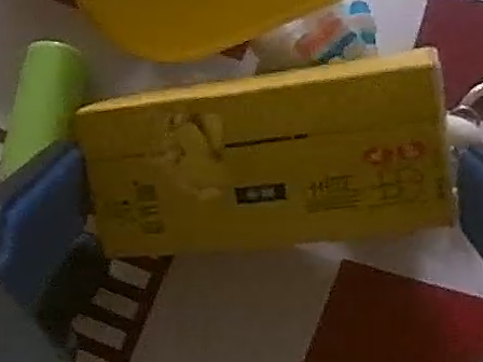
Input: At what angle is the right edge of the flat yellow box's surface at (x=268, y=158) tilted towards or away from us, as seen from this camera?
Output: Towards by 11 degrees
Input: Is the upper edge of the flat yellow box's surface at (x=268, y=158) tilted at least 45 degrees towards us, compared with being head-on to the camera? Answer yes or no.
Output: No
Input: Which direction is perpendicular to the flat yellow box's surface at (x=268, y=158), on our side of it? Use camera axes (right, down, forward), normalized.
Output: (-0.22, 0.36, -0.91)
